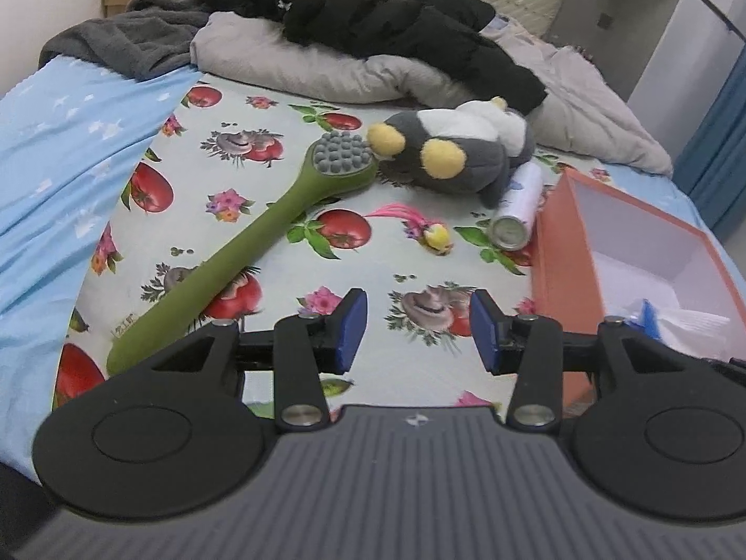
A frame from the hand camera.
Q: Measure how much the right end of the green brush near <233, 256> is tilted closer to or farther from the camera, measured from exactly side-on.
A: 36 deg farther.
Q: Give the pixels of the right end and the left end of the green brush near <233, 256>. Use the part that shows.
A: <365, 141> and <112, 377>
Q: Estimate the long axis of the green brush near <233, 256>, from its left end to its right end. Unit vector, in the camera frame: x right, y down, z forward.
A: (0.43, -0.63, 0.65)
